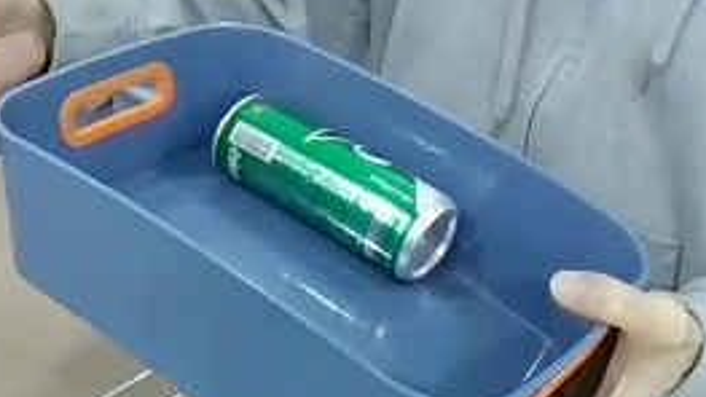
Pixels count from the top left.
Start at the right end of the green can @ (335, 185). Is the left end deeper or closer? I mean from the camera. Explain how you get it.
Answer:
Ends: left (218, 126); right (448, 249)
Axis, right to left (right, down, forward): (-0.79, -0.44, 0.43)
Result: Deeper.
